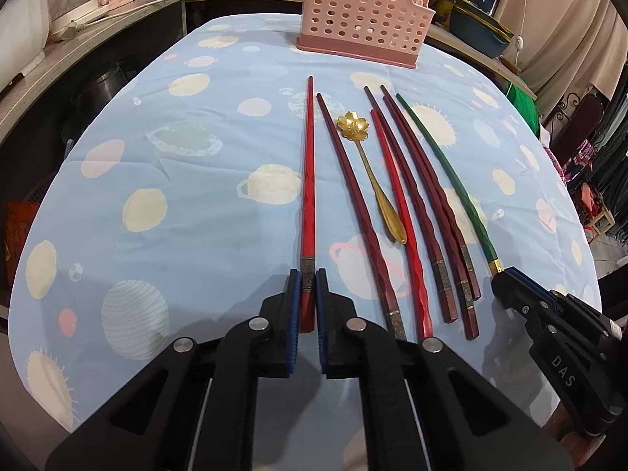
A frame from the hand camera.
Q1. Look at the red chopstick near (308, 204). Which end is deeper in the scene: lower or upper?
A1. Upper.

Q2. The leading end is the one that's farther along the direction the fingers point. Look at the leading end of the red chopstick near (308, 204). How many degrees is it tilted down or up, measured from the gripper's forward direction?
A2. 42° up.

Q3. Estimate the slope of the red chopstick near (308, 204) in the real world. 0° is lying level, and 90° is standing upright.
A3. 1°.

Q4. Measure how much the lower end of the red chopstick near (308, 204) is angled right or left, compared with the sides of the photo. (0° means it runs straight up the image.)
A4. 1° left.

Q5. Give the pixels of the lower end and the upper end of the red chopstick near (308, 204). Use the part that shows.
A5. (306, 332) and (310, 76)

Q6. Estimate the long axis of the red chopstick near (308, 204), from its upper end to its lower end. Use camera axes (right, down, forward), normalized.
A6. x=0.00, y=0.89, z=-0.45

